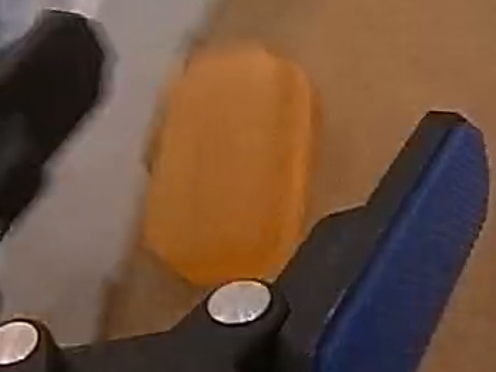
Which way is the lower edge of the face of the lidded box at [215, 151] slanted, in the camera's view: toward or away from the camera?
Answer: toward
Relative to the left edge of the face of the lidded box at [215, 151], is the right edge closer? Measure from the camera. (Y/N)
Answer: Y
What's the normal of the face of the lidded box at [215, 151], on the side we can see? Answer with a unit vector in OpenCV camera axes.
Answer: x=-0.56, y=-0.37, z=-0.74
